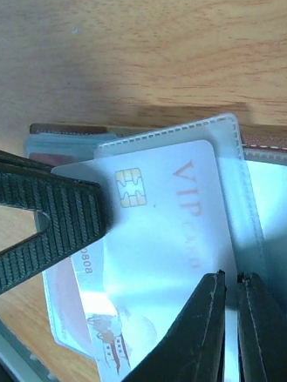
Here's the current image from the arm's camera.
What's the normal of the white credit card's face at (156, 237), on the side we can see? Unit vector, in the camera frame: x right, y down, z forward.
[-0.64, 0.19, -0.75]
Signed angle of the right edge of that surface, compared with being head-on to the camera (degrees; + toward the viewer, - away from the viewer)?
39
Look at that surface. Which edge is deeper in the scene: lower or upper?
lower
